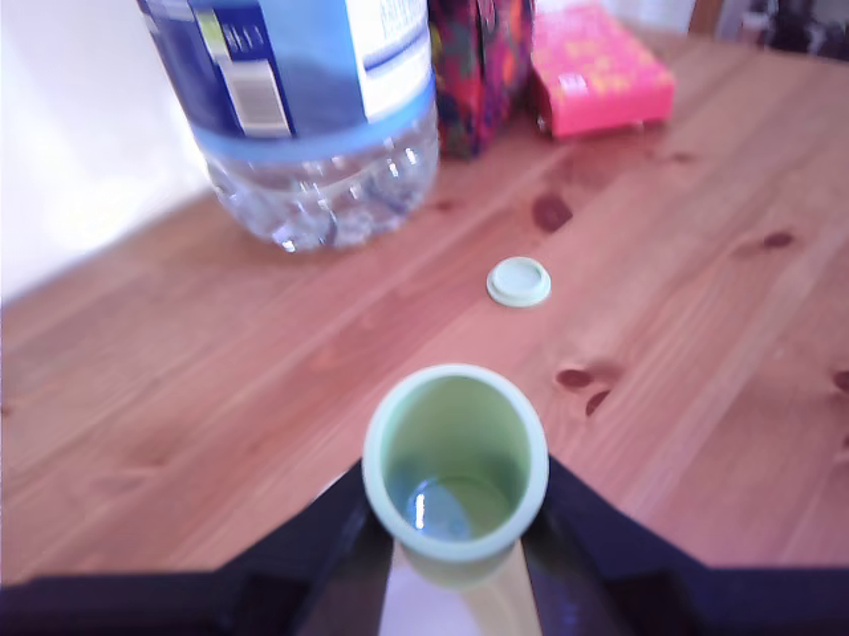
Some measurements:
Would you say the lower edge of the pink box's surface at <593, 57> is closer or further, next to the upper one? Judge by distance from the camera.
closer
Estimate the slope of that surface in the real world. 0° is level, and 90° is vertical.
1 degree
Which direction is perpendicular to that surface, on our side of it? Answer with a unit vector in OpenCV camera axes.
[-0.10, -0.68, -0.72]
